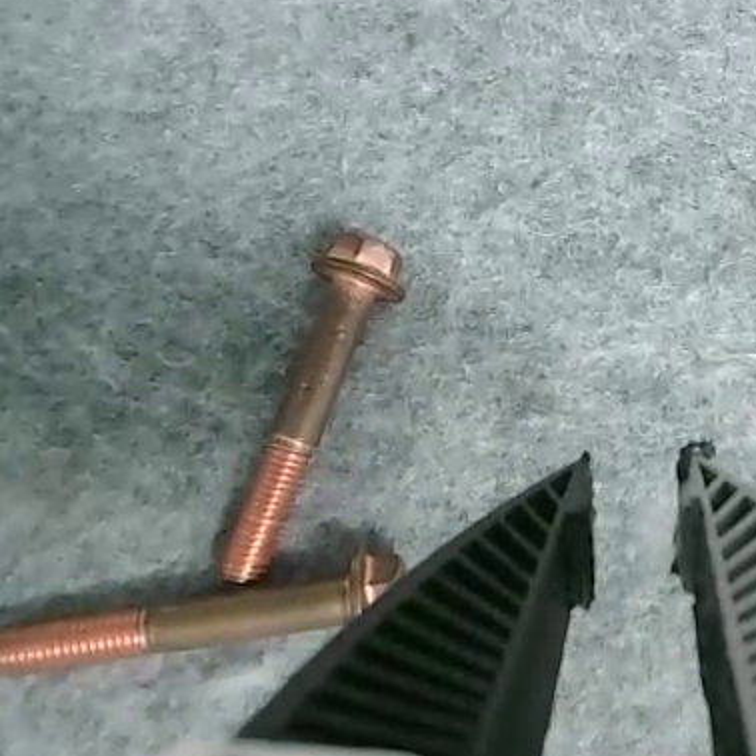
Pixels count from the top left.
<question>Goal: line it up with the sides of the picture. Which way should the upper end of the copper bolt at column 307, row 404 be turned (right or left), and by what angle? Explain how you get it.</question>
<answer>Ends: upper column 373, row 238; lower column 236, row 582
Result: Turn it left by 22°</answer>
